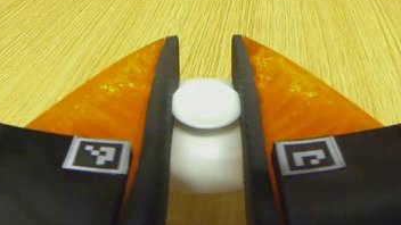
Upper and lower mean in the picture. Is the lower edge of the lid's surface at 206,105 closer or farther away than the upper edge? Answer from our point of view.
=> Closer.
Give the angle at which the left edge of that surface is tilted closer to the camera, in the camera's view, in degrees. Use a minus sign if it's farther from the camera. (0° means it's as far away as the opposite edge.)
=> -1
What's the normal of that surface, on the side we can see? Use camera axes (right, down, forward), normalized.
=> [-0.02, -0.58, -0.82]
